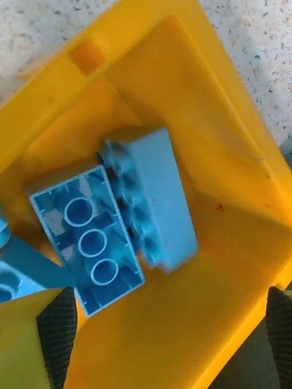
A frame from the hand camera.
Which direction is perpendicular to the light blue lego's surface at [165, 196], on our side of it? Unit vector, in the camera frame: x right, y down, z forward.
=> [0.44, 0.20, -0.88]
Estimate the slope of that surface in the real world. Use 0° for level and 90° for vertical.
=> 2°
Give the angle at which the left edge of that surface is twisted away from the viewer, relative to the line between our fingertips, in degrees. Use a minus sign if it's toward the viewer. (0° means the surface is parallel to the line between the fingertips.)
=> -31
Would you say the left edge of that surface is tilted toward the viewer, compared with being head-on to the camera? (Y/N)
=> Y
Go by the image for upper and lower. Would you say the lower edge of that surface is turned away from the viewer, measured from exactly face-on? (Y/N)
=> Y
